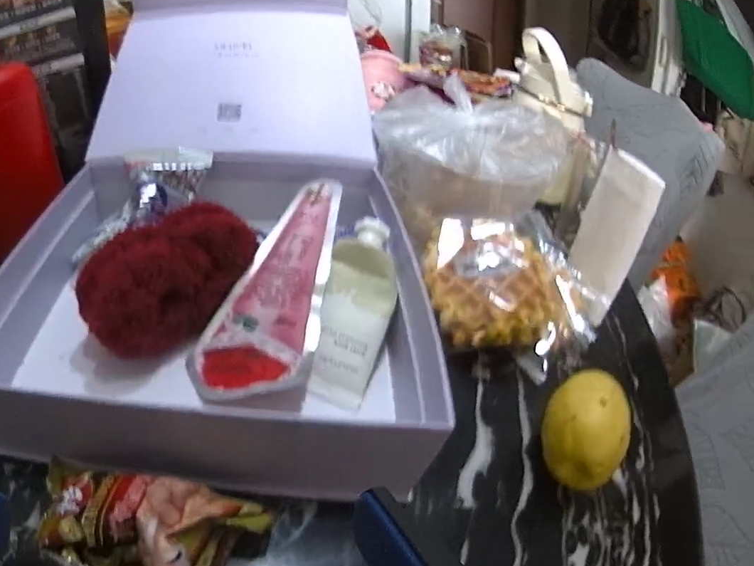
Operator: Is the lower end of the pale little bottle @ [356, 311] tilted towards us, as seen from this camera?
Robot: yes
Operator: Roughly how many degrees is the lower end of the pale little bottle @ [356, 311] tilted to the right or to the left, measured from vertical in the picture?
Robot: to the left by 13 degrees
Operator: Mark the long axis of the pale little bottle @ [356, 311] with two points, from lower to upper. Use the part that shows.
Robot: [332, 404] and [375, 217]
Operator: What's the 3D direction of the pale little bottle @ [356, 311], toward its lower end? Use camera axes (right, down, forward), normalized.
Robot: x=-0.20, y=0.90, z=-0.38
